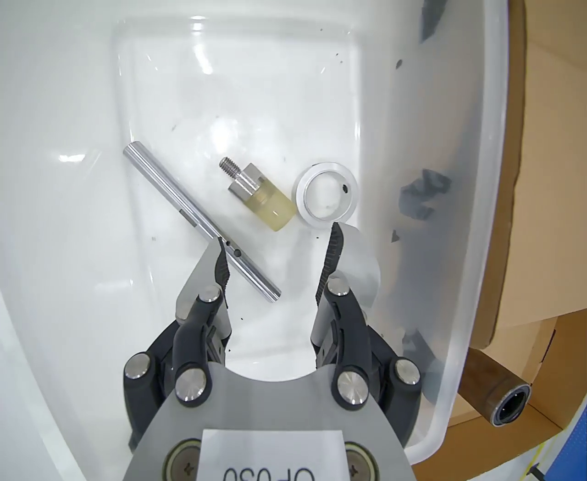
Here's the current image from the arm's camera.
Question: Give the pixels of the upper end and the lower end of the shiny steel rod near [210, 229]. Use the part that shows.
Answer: [127, 145] and [278, 298]

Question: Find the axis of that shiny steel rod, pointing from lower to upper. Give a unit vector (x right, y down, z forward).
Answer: (-0.63, -0.73, -0.27)

